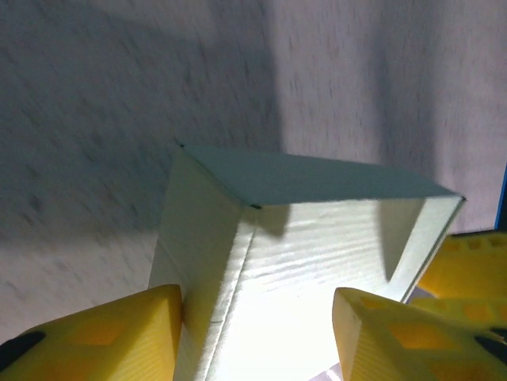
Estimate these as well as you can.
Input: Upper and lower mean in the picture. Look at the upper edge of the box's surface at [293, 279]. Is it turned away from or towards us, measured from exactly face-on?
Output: towards us
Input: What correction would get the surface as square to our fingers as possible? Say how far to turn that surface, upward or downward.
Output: turn it upward by 4°
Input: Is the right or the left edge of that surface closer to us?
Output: the left edge
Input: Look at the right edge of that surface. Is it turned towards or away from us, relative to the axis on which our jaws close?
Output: away from us
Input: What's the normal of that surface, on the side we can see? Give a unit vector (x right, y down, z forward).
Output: x=0.58, y=0.42, z=-0.70
